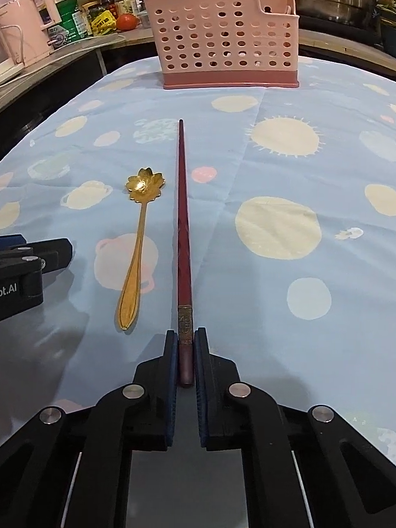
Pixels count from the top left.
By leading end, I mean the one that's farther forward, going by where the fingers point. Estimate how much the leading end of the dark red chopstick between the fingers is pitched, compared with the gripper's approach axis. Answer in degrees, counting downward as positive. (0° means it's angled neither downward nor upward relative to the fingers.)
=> -43
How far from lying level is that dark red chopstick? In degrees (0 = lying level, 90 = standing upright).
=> 1 deg
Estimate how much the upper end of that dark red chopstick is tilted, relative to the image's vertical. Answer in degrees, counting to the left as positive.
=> 1
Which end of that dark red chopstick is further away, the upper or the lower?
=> The upper end
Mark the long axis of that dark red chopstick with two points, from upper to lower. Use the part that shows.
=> (180, 119) and (186, 386)
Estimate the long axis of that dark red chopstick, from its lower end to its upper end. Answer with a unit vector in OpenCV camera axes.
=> [-0.05, -0.83, 0.56]
